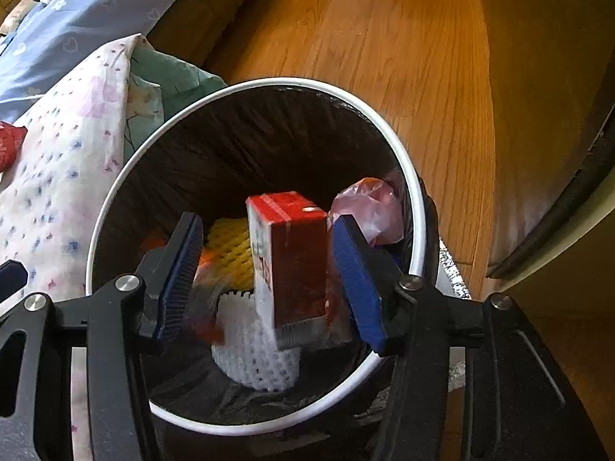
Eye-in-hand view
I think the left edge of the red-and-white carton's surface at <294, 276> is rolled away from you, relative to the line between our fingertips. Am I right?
no

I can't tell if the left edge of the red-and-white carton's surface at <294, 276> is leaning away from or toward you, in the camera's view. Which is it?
toward me

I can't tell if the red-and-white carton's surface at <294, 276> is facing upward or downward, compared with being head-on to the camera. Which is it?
downward

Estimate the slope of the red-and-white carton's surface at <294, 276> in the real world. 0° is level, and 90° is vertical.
58 deg

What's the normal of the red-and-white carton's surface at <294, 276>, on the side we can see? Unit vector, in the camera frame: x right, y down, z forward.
[0.38, 0.36, -0.85]

